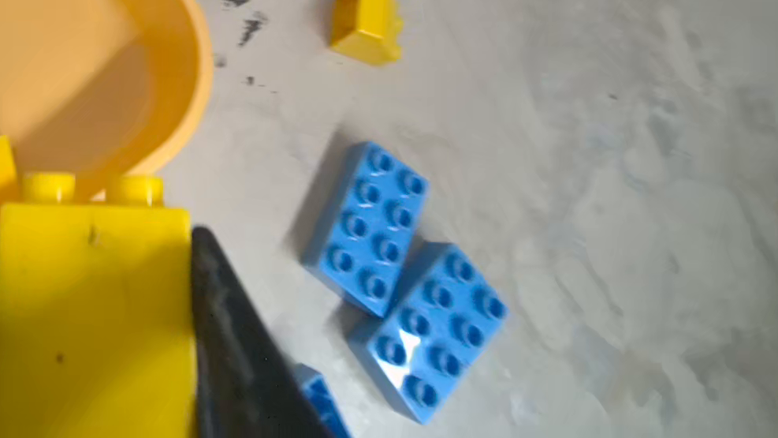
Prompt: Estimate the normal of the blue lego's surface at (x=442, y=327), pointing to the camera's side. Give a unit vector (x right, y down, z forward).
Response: [0.49, -0.08, -0.87]

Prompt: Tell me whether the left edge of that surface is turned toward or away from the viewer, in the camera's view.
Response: Toward the viewer

